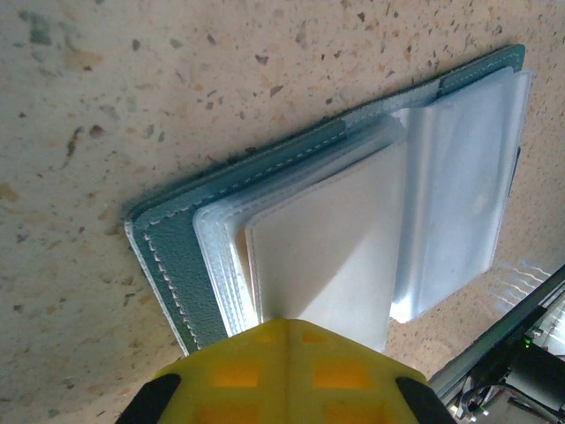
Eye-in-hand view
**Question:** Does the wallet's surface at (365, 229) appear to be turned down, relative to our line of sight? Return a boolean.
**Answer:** True

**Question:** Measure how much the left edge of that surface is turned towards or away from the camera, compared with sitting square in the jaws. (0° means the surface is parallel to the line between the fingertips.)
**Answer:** 37 deg towards

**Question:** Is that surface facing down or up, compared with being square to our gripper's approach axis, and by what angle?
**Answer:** 1 deg up

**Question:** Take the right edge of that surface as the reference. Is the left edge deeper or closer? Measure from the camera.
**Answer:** Closer

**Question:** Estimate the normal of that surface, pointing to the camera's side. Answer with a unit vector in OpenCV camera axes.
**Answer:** (0.59, 0.35, -0.72)

